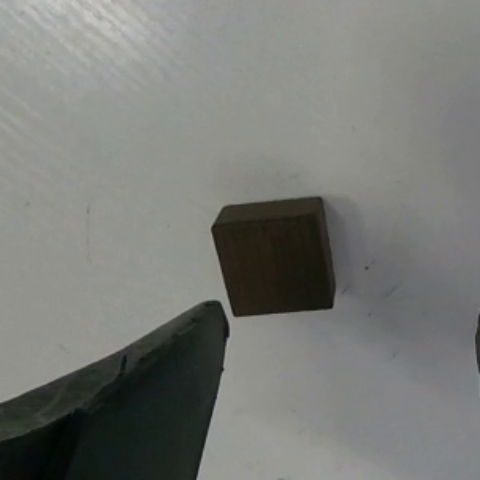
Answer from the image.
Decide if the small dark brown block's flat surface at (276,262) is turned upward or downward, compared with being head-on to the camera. Down.
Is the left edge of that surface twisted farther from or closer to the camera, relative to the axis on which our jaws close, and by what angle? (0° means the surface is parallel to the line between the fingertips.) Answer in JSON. {"direction": "none", "degrees": 0}
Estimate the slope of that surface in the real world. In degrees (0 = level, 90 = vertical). 1 deg.
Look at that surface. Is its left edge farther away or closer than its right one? Farther away.
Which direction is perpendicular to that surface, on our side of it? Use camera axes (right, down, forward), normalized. (-0.19, 0.44, -0.88)
